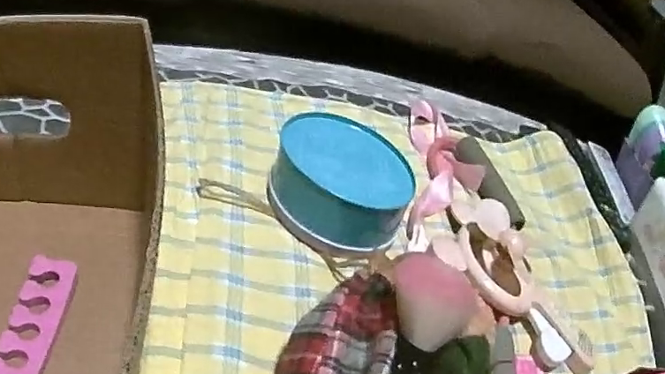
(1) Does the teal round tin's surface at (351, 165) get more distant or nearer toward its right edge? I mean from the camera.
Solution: more distant
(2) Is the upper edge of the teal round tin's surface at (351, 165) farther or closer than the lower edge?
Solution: farther
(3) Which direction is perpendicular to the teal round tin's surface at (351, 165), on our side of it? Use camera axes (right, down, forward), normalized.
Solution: (0.30, -0.77, -0.57)
